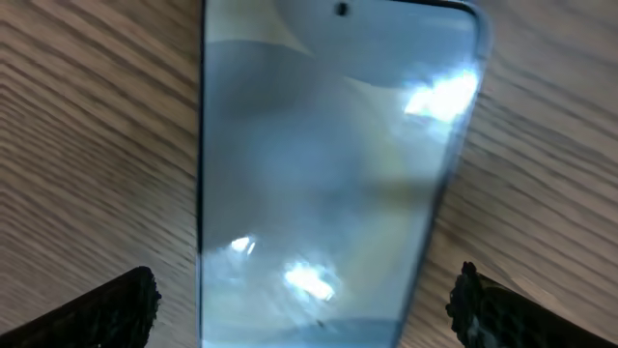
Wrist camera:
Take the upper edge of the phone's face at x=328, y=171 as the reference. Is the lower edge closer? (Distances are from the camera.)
no
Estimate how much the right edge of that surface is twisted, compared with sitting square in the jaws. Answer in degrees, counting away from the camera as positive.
-3
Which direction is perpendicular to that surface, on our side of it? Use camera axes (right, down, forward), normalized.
[-0.05, 0.31, -0.95]
